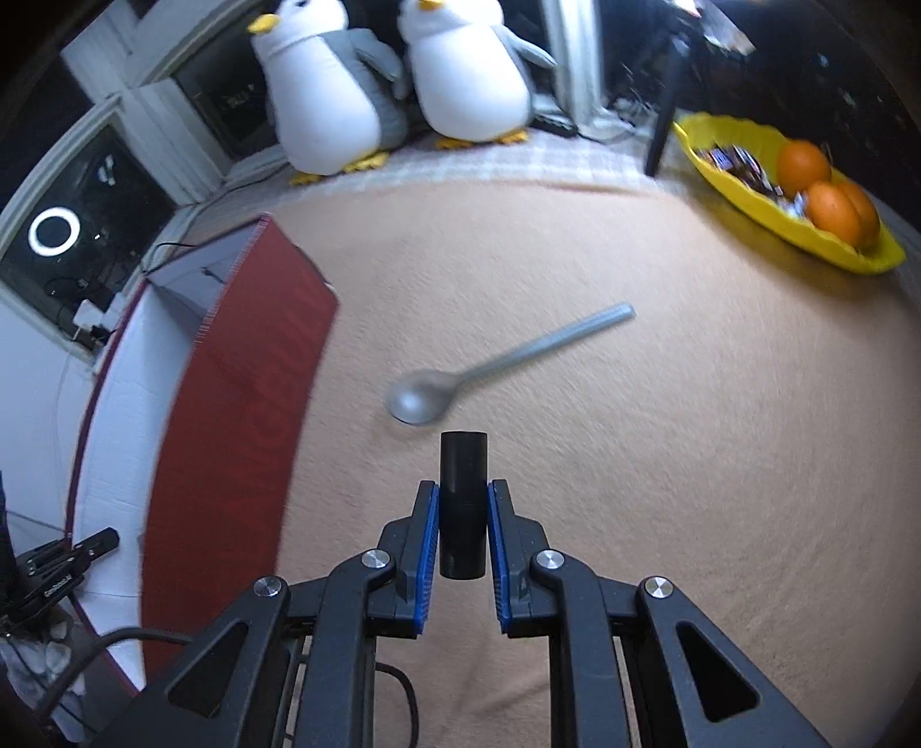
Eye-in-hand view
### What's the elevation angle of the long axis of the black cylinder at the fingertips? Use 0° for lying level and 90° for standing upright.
13°

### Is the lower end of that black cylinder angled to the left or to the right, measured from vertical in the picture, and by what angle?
0°

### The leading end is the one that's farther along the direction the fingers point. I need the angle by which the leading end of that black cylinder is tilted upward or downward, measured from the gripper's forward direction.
66° upward

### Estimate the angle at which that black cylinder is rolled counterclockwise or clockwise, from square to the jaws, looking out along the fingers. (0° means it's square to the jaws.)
0°

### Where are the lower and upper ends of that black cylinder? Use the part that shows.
(462,580) and (463,431)

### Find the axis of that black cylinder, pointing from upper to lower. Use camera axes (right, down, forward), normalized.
[-0.01, 0.97, -0.22]

